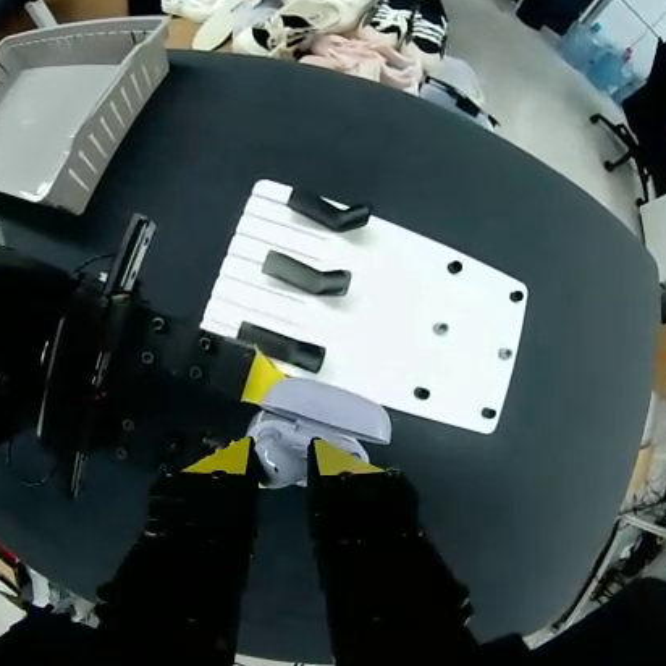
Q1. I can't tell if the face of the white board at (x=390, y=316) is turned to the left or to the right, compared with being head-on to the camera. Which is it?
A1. to the right

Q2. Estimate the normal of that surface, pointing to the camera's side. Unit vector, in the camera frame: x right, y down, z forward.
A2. (0.16, -0.04, -0.99)

